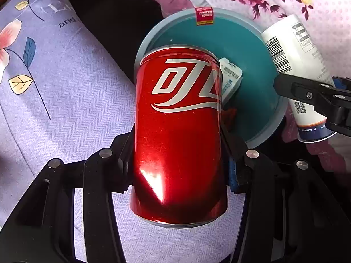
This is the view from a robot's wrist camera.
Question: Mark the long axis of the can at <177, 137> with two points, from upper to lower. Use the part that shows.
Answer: <177, 45> and <177, 227>

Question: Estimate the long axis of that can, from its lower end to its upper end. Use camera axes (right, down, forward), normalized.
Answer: x=0.01, y=-1.00, z=0.09

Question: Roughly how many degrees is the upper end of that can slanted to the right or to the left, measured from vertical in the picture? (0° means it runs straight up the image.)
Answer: 0 degrees

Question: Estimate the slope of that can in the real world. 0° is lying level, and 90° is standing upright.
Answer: 0 degrees

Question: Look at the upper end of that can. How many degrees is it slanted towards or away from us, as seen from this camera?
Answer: 4 degrees away

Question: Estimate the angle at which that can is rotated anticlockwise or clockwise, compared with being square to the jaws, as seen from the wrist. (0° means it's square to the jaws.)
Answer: 0 degrees

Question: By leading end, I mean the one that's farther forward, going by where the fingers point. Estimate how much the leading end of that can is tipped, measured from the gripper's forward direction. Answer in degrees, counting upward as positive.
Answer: 52

